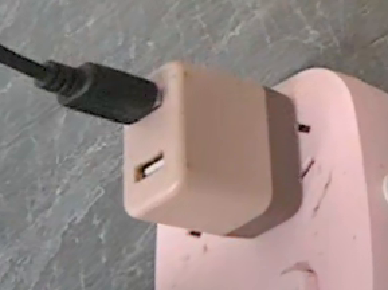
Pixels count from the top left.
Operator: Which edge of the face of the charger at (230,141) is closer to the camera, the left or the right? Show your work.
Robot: Normal (right, down, forward): (0.59, -0.35, -0.73)
Result: the left edge
